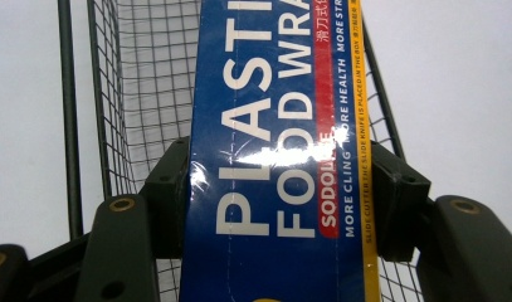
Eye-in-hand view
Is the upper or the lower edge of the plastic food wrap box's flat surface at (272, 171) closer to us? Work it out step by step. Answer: Normal (right, down, forward): (0.03, -0.23, -0.97)
Result: Lower.
